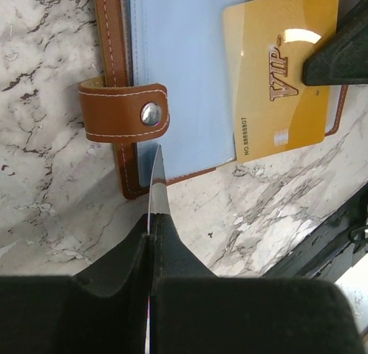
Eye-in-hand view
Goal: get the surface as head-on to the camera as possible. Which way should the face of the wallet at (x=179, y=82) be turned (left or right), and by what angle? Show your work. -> Normal (right, down, forward): (0.51, 0.44, -0.74)
Result: Turn it 31° left
